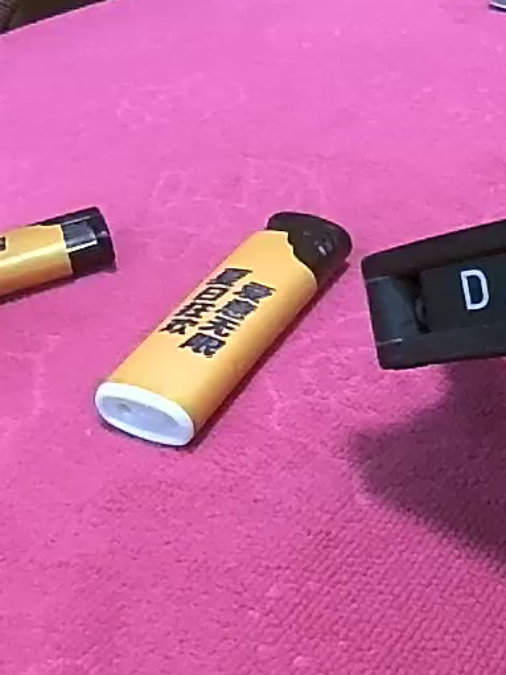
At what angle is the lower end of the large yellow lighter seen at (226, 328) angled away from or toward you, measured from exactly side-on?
toward by 43°
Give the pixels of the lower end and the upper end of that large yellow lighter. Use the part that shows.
(125, 443) and (331, 218)
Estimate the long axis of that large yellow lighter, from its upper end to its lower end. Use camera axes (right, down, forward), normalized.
[-0.48, 0.56, -0.67]
